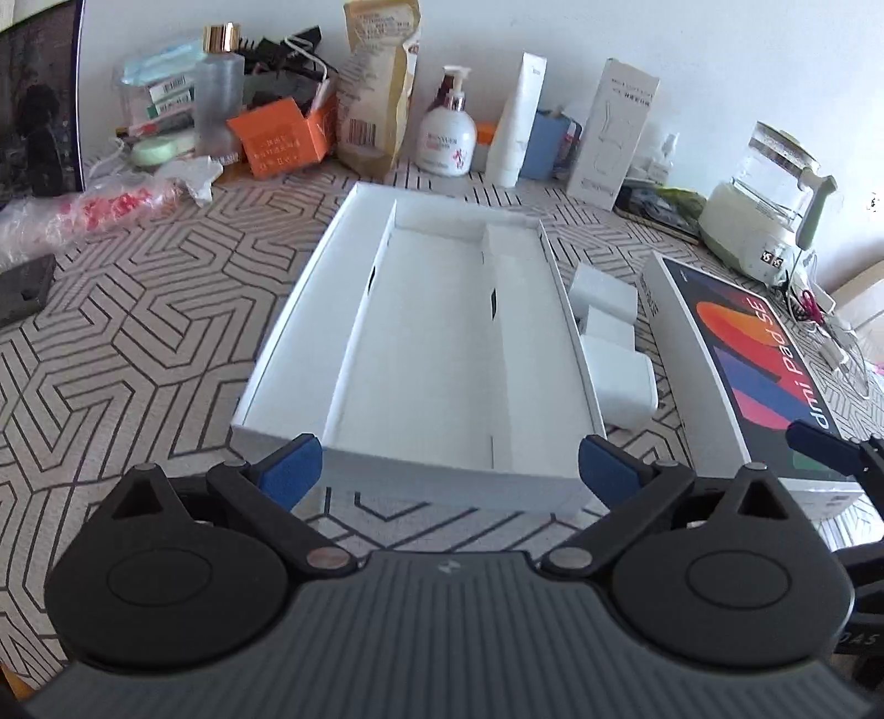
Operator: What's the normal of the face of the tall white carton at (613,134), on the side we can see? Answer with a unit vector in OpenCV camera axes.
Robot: (-0.27, 0.65, -0.71)
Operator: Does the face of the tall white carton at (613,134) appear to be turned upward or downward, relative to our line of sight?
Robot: Down
